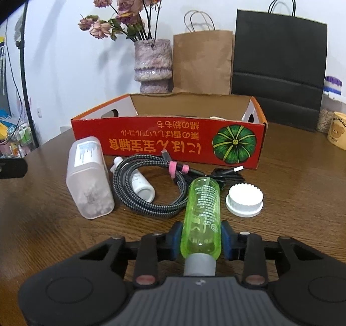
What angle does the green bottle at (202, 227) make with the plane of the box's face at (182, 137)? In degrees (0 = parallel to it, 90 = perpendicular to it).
83 degrees

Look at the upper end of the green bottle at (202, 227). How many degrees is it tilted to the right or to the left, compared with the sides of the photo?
to the right by 5 degrees

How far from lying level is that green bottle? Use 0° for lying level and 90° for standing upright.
0 degrees

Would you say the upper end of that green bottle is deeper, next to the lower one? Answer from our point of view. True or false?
true

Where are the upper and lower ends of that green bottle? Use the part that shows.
(205, 177) and (198, 276)

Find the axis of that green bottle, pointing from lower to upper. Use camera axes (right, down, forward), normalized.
[0.19, -0.50, 0.85]

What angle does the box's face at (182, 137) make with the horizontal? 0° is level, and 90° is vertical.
87 degrees

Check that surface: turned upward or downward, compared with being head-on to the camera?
downward

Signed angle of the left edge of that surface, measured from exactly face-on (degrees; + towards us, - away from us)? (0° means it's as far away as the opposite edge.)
-16

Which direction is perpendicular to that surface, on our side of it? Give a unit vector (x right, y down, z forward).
[-0.29, 0.54, -0.79]

